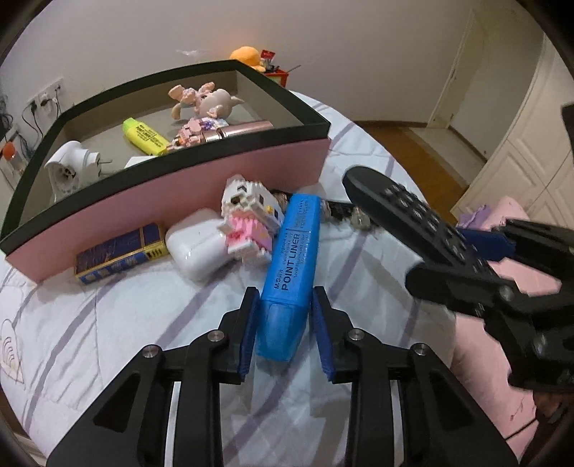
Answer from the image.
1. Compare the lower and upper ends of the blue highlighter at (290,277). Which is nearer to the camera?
Lower
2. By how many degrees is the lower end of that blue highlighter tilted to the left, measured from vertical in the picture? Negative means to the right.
11
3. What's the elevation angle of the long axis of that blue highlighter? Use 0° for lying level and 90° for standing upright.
2°
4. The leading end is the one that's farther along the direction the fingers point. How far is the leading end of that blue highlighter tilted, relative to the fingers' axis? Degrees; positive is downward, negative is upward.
-42
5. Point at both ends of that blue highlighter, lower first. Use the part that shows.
(273,359) and (306,194)
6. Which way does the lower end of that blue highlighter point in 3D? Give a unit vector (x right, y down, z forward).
[-0.19, 0.82, -0.55]
